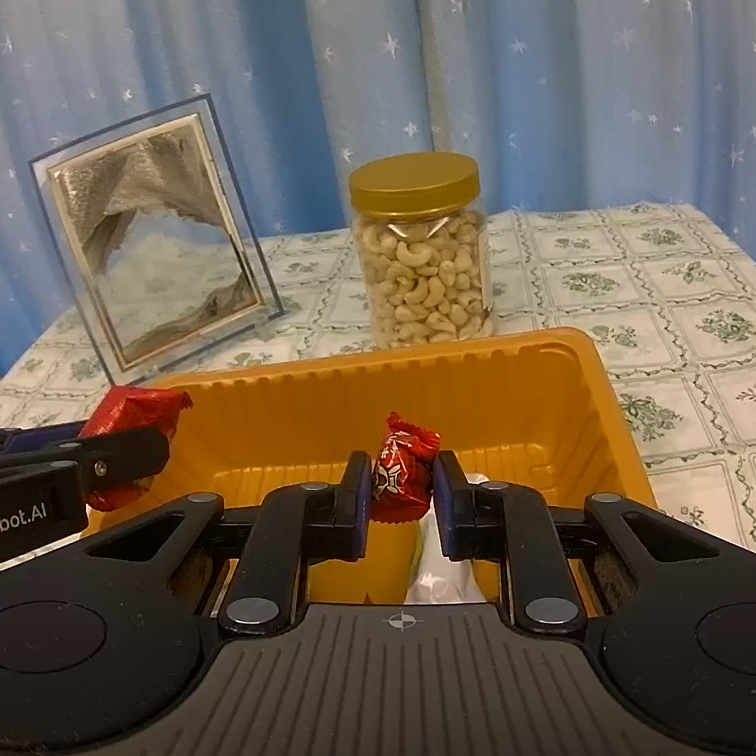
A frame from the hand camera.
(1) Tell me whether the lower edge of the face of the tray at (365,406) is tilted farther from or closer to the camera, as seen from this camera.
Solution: Farther from the camera.
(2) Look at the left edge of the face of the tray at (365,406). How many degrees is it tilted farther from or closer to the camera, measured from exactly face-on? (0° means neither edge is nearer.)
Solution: 8 deg farther from the camera.
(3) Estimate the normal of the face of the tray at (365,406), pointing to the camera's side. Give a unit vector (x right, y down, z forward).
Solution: x=-0.10, y=0.48, z=-0.87
